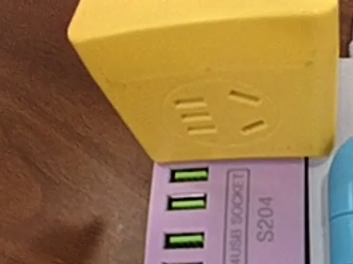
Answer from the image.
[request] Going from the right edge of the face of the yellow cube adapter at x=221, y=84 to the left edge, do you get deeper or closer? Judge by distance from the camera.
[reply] Deeper
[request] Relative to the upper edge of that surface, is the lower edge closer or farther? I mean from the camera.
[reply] Farther
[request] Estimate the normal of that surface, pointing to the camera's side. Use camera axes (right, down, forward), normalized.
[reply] x=-0.11, y=0.84, z=-0.53
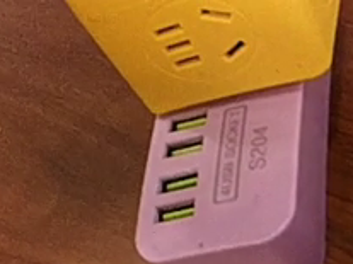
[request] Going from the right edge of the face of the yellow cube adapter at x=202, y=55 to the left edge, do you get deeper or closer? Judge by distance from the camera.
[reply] Deeper
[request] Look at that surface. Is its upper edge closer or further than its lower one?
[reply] Closer
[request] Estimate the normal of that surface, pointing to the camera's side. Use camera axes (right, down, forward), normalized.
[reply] x=-0.13, y=0.78, z=-0.61
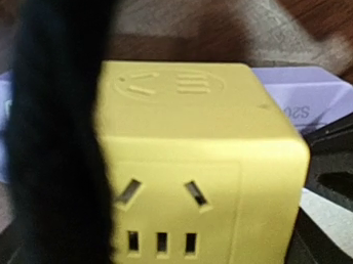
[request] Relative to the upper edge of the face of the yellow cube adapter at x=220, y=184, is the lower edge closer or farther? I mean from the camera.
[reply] Farther
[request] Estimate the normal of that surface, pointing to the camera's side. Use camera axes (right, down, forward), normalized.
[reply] x=0.02, y=0.36, z=-0.93
